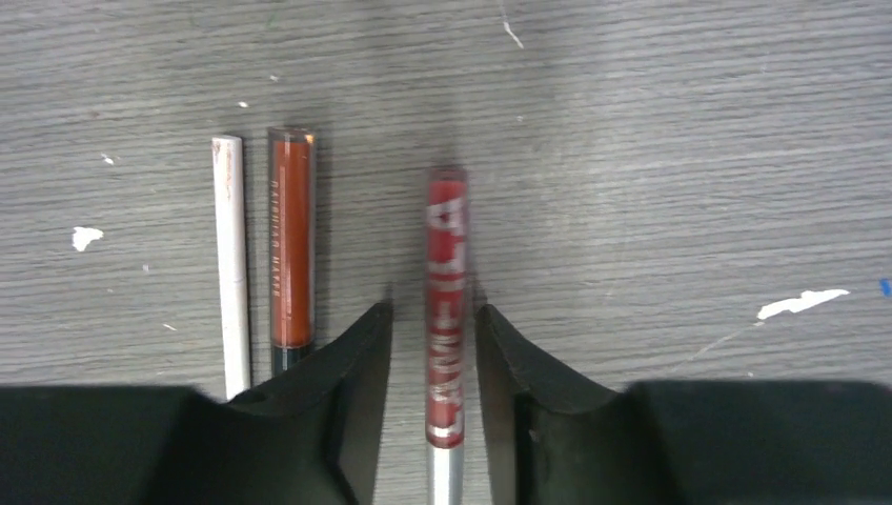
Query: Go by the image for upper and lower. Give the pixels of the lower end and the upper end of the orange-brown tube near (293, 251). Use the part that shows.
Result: (294, 373) and (292, 128)
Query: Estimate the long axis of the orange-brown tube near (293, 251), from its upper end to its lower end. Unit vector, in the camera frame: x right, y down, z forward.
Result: x=-0.09, y=0.96, z=0.27
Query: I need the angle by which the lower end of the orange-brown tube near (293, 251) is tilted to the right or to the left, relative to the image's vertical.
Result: 1° right
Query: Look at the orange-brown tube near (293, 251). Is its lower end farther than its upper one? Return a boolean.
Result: true
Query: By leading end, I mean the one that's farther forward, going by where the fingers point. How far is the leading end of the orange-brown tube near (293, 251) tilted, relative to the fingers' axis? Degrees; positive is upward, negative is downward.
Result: 57
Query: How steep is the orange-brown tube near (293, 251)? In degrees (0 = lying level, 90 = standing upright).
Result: 3°
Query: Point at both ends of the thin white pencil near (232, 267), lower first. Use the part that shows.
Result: (238, 397) and (226, 136)
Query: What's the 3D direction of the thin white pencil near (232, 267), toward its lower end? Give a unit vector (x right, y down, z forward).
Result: x=-0.12, y=0.93, z=0.34
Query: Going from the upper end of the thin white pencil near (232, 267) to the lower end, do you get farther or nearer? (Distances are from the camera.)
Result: farther
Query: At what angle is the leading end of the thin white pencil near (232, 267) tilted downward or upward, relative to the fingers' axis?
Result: 61° up
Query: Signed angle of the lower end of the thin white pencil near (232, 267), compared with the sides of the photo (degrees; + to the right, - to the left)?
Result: 3
